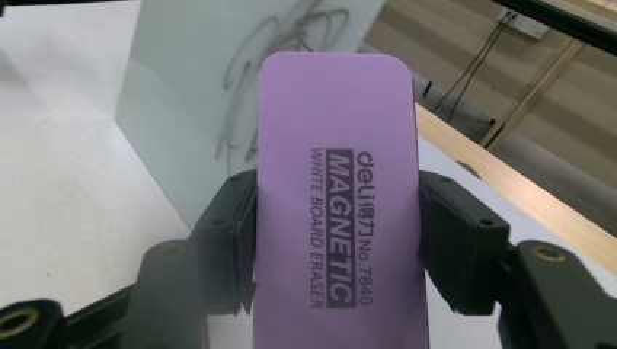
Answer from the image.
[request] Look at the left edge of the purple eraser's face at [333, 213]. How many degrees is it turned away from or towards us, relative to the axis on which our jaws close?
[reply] Towards by 1 deg
